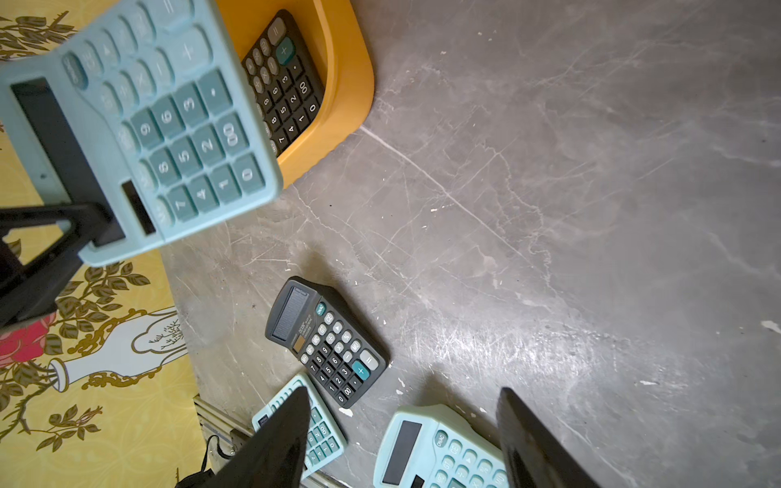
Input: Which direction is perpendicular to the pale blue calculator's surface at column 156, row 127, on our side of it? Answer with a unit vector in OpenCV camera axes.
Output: (-0.27, 0.32, -0.91)
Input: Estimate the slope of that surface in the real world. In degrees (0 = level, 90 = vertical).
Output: 20°
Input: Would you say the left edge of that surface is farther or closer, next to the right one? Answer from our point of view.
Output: farther
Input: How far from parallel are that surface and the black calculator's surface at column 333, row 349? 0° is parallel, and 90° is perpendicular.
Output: 12°
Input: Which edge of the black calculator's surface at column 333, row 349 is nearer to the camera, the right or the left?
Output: the right edge
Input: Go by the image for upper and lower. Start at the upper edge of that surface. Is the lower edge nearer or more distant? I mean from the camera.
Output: more distant
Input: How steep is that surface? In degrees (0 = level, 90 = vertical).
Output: 8°
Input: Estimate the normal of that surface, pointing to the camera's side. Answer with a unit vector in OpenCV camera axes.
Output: (-0.47, 0.28, -0.84)
